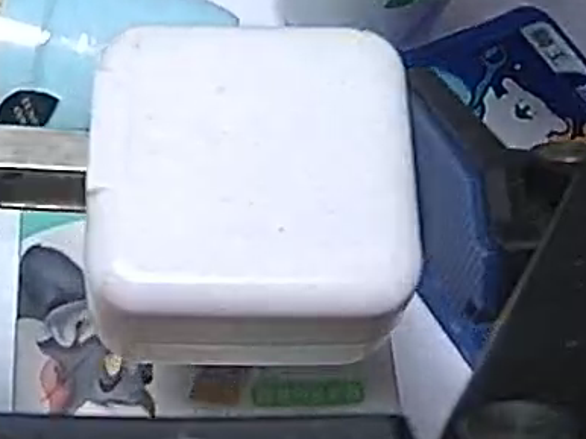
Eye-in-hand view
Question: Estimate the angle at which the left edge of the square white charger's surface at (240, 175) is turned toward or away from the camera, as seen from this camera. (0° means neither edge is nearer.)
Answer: 1° toward

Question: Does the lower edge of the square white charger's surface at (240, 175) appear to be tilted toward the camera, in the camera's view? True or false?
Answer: true

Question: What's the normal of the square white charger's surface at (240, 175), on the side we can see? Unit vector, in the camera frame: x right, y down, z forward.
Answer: [0.06, -0.44, -0.89]

